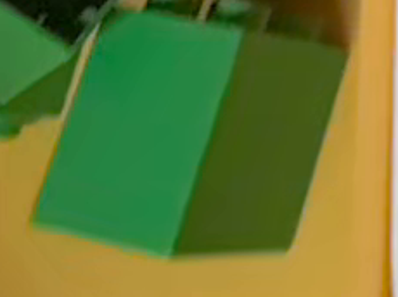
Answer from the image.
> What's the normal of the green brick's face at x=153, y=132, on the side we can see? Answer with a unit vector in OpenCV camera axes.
(-0.63, -0.10, -0.77)
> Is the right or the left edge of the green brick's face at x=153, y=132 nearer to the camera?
right
